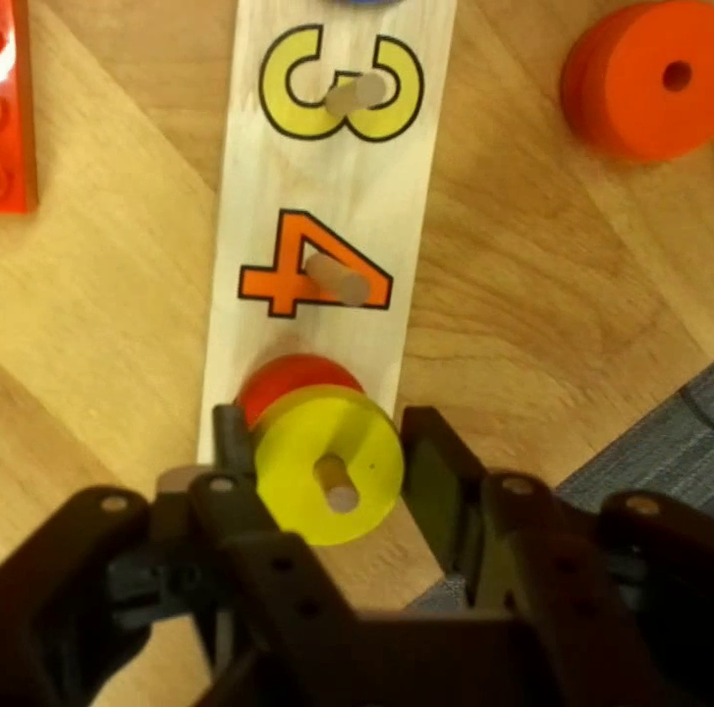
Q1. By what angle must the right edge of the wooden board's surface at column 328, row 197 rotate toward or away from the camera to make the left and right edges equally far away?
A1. turn it toward the camera by 14°

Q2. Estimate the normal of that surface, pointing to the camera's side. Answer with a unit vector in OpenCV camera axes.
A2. [0.28, 0.24, -0.93]

